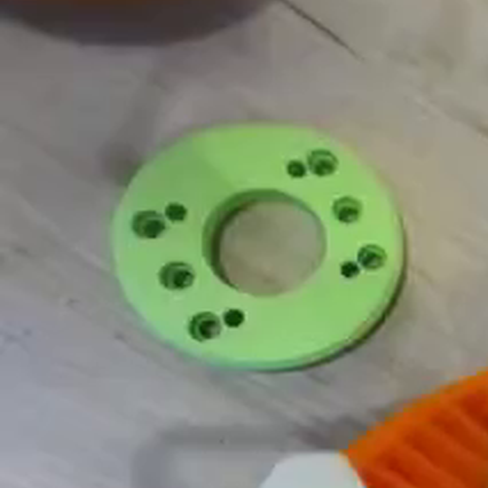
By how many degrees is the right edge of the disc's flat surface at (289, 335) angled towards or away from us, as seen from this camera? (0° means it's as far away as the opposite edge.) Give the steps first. Normal (right, down, forward): x=-0.13, y=-0.20, z=-0.97
Result: Towards us by 5 degrees
